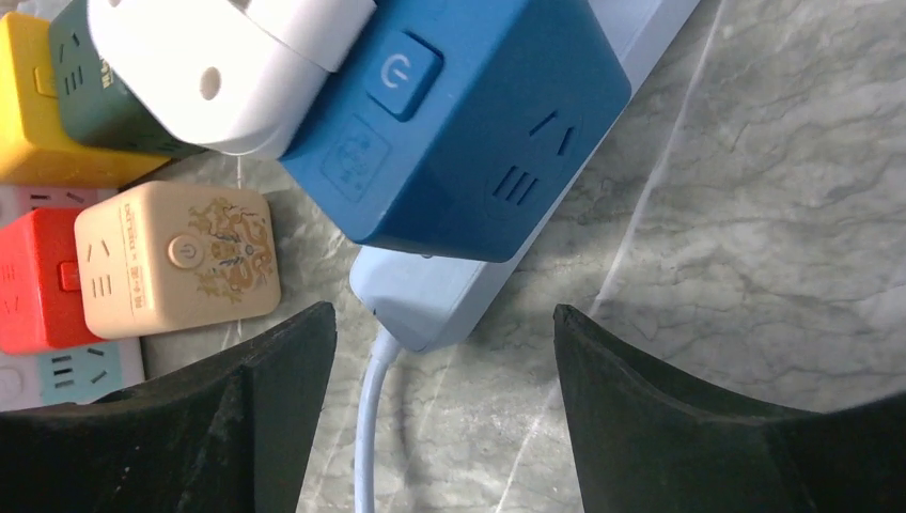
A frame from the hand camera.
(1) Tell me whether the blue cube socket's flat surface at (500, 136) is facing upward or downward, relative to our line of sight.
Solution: Down.
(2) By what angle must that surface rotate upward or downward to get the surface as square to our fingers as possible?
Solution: Turn it up by 3°.
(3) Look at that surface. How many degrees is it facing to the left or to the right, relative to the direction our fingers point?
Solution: Right by 39°.
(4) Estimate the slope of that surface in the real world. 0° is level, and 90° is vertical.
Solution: 81°.
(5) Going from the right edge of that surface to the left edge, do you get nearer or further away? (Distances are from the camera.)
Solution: Nearer.
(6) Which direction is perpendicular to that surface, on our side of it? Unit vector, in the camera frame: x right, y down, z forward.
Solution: [0.62, 0.62, -0.48]
